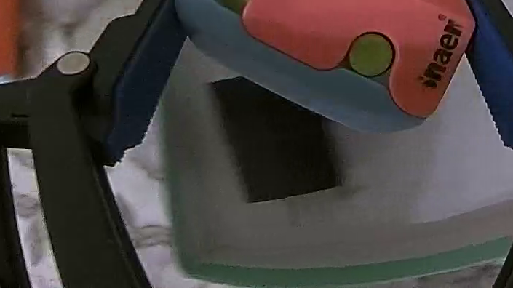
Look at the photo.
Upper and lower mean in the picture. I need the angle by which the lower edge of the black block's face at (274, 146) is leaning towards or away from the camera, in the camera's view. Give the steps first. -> Normal (right, down, forward): (-0.23, 0.15, -0.96)
Result: away from the camera by 9°
